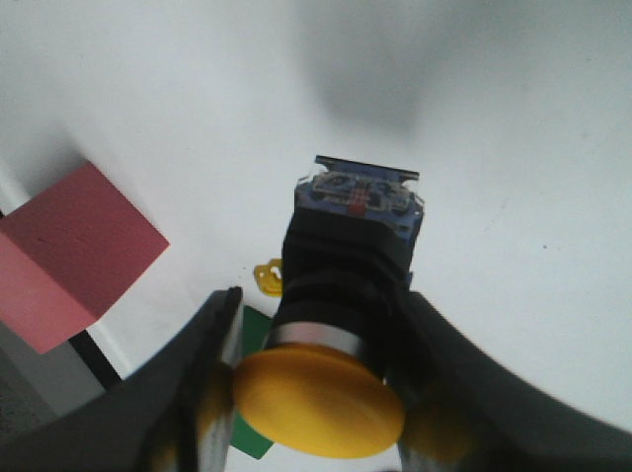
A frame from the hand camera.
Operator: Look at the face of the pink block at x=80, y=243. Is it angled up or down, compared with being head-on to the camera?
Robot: up
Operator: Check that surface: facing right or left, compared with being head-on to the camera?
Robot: right
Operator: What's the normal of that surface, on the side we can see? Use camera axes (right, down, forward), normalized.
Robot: x=0.74, y=-0.36, z=-0.57
